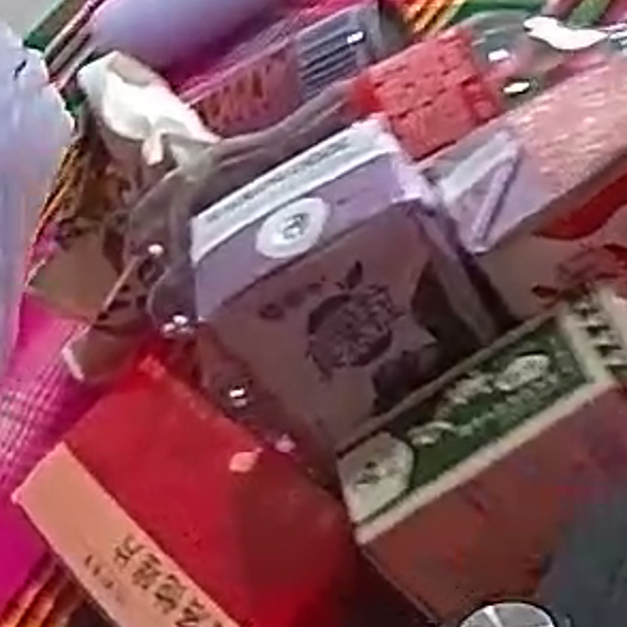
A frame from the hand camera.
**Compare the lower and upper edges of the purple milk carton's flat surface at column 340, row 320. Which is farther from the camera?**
lower

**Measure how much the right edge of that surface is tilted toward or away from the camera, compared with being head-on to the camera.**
away by 10 degrees

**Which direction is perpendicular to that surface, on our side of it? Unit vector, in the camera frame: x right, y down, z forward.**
(0.13, 0.53, -0.84)

